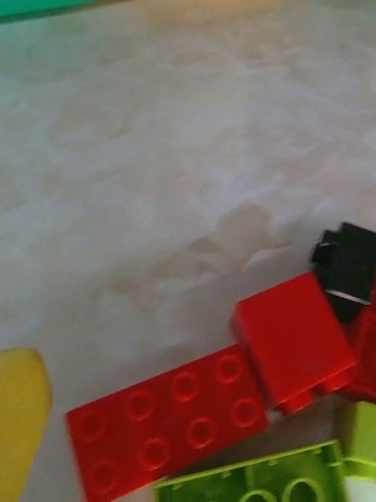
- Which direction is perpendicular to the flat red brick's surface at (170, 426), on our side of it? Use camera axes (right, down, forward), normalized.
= [0.00, -0.38, -0.93]
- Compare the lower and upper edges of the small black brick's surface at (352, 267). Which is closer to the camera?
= Lower.
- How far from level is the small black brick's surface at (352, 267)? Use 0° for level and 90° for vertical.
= 0 degrees.
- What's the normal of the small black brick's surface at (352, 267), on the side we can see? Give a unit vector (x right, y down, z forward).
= [0.01, -0.36, -0.93]
